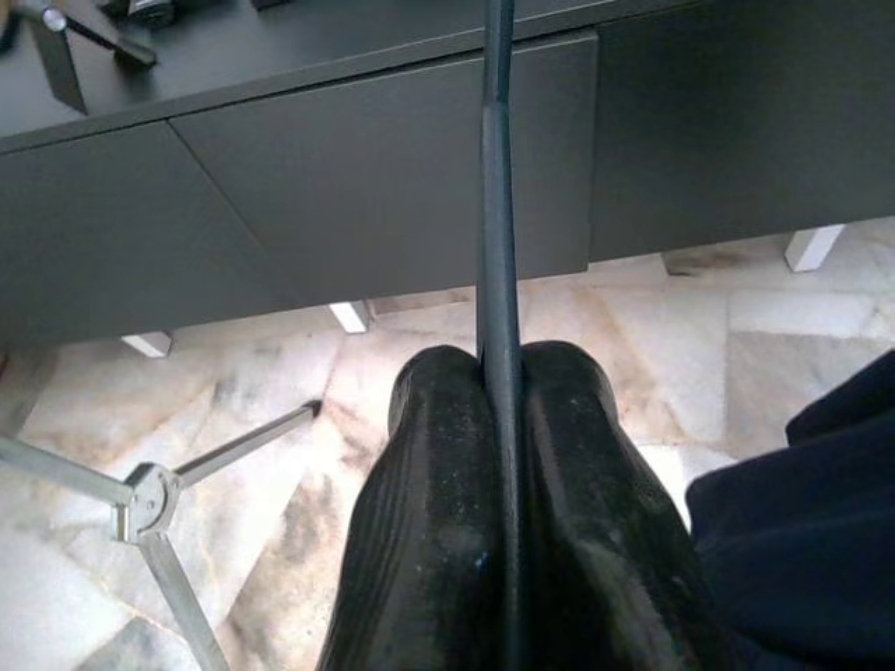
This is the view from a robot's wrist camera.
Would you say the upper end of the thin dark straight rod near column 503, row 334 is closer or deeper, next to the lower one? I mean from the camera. deeper
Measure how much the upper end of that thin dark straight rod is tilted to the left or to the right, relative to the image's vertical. 3 degrees left
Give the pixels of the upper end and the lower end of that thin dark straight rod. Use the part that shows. column 488, row 0 and column 518, row 670
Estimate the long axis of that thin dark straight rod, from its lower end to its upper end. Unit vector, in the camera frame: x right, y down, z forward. (0.01, -0.85, 0.53)
